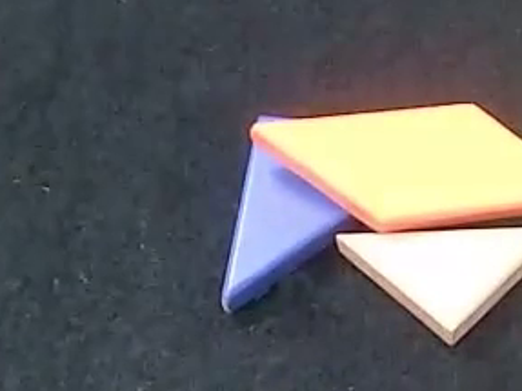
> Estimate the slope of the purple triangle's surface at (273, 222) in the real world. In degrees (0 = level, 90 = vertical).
4 deg
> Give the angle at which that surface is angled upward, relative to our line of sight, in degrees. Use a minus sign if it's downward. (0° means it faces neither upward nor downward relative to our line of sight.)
27
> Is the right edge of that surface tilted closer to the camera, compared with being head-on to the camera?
yes
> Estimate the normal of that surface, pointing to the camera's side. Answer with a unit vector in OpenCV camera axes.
[-0.22, -0.46, -0.86]
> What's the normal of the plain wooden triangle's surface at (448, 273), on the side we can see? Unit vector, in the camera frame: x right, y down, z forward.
[-0.19, -0.49, -0.85]
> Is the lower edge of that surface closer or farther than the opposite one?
closer
